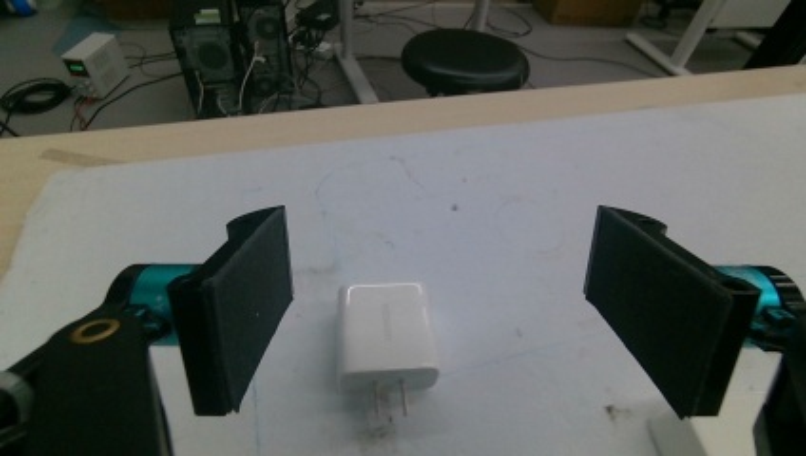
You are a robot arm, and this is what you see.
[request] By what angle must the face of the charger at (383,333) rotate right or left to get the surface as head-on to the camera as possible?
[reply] Turn it left by 3 deg.
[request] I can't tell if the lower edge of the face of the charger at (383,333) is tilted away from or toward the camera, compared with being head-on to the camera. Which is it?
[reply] Toward the camera.
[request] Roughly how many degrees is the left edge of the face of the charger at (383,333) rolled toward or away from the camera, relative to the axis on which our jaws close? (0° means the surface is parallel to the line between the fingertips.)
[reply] Toward the camera by 5 deg.
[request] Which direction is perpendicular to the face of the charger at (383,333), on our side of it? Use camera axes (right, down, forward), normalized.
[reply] [0.08, -0.70, -0.71]
